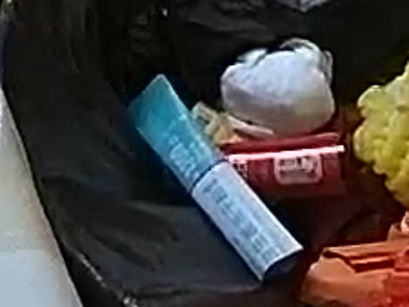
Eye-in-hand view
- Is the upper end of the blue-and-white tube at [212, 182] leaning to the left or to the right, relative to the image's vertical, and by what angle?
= 39° left
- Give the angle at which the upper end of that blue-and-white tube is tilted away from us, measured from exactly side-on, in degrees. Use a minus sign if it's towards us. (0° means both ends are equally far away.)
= 32
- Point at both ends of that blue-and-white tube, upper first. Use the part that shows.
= [138, 87] and [288, 274]
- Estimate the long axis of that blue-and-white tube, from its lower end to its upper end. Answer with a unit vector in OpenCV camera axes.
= [-0.52, -0.66, 0.55]
